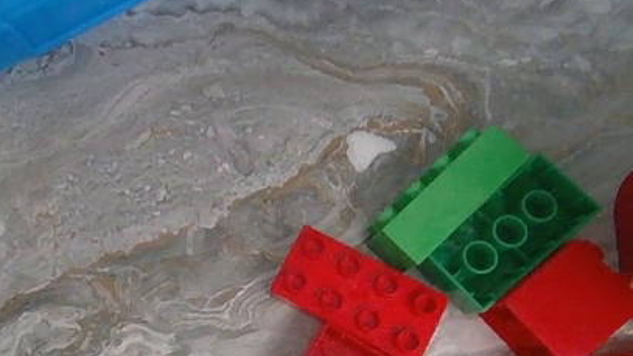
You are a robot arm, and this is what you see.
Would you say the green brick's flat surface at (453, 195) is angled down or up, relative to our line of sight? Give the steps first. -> Normal (right, down, forward): (0.09, -0.27, -0.96)
Result: Up
